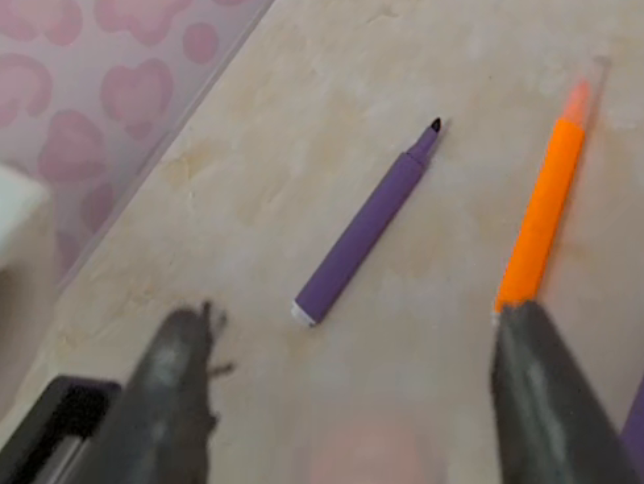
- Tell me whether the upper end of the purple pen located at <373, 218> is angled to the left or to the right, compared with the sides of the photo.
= Right
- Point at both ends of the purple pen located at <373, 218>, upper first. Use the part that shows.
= <441, 121> and <300, 321>
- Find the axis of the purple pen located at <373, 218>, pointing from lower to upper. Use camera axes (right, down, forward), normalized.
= x=0.64, y=-0.77, z=-0.02
